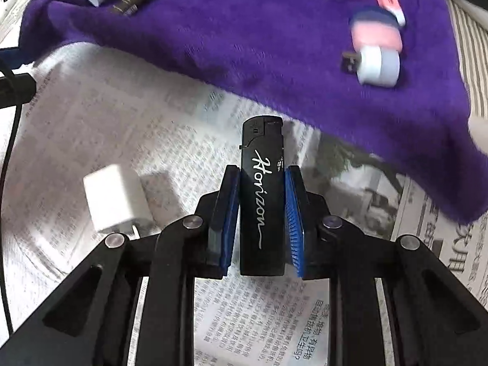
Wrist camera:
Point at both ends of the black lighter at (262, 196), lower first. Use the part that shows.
(263, 275) and (261, 115)

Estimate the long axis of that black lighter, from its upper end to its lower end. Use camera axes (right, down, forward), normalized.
[-0.01, 0.99, -0.17]

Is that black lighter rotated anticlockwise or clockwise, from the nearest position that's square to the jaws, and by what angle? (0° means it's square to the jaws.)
Anticlockwise by 1°.

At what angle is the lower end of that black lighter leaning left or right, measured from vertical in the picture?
Right by 1°.

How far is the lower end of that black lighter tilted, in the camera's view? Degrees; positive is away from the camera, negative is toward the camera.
-8

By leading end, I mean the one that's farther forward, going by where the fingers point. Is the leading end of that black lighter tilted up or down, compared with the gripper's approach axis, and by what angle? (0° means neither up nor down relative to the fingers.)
Up by 49°.

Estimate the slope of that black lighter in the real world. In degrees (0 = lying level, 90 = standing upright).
1°.

